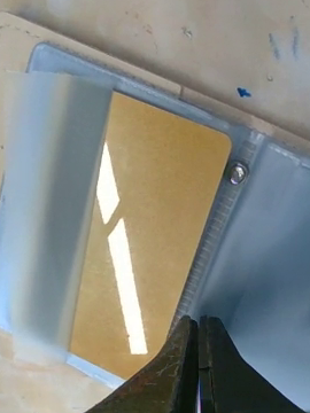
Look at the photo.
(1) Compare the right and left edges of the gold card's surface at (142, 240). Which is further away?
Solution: left
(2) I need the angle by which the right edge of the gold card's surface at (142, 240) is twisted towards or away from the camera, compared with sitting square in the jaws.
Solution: 15° towards
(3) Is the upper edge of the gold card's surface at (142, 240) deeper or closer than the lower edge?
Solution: closer
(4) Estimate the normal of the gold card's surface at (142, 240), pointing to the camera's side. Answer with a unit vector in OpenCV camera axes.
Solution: [-0.36, 0.20, -0.91]
